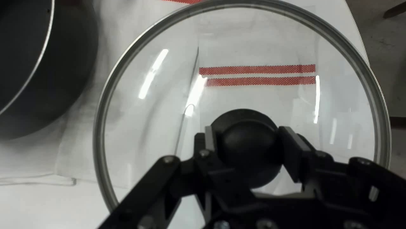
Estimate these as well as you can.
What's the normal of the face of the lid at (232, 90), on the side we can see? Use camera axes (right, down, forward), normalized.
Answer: [-0.04, -0.05, -1.00]
